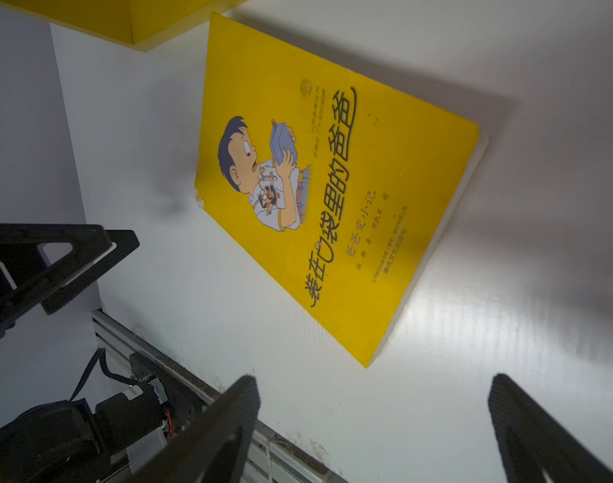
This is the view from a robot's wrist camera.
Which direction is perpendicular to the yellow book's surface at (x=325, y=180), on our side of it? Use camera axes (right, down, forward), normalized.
x=-0.70, y=0.18, z=-0.69
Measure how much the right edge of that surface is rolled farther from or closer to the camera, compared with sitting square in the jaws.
Closer to the camera by 31°
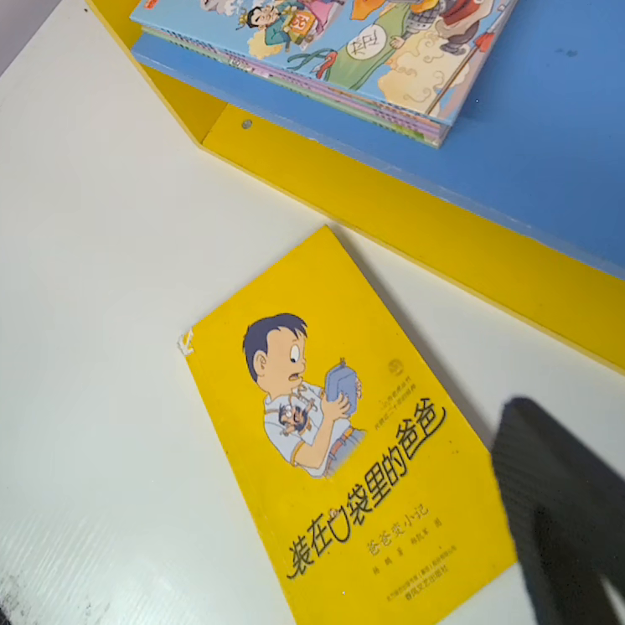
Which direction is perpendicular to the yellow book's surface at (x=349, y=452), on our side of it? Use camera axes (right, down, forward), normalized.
x=-0.24, y=-0.24, z=-0.94
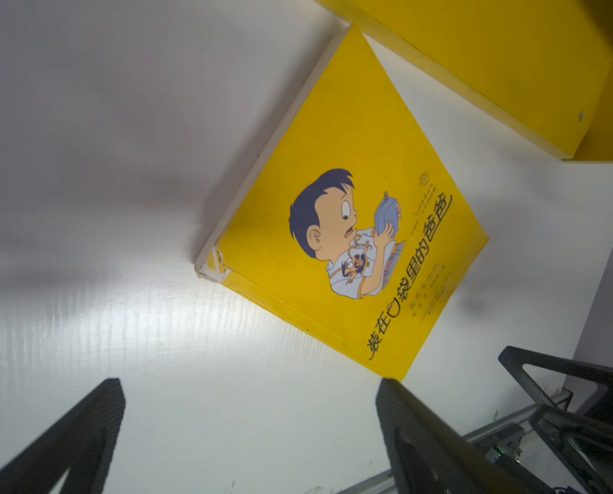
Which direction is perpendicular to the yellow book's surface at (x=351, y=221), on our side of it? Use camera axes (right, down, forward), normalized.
x=0.58, y=0.26, z=-0.77
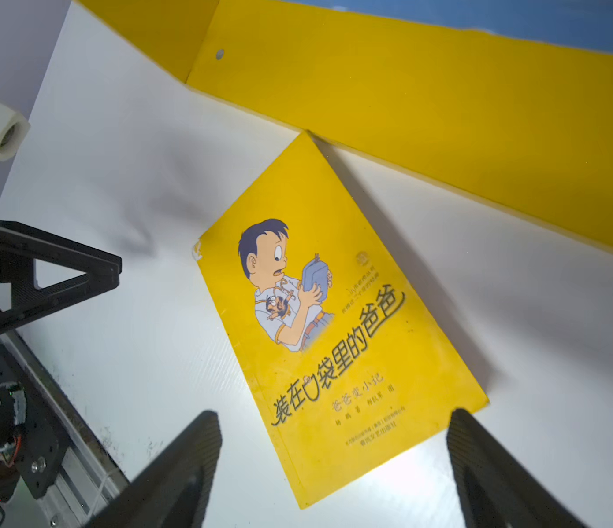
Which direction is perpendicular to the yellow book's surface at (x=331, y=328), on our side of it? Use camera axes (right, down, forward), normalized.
x=-0.48, y=-0.10, z=-0.87
